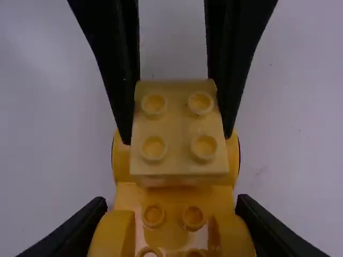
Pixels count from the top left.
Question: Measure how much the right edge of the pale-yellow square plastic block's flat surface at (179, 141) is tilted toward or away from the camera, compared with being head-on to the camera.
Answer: 0°.

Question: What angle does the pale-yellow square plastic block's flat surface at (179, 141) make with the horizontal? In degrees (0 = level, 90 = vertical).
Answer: 16°.

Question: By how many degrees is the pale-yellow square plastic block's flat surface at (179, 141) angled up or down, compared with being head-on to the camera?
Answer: 15° up.

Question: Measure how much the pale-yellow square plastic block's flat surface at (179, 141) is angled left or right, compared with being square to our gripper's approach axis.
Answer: 2° left.

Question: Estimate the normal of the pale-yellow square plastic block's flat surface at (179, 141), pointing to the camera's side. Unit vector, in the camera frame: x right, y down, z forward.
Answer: (-0.04, -0.31, -0.95)

